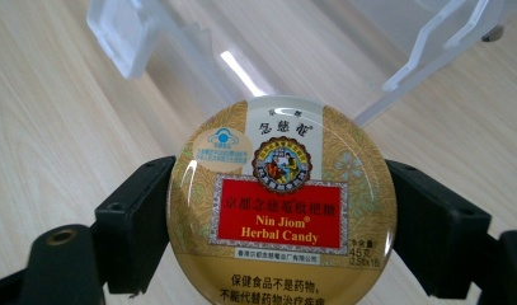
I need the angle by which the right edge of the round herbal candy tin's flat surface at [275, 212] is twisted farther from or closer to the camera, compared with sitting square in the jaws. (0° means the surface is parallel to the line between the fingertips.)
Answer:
Closer to the camera by 3 degrees.
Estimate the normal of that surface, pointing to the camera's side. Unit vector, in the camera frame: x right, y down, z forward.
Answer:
x=-0.01, y=-0.19, z=-0.98
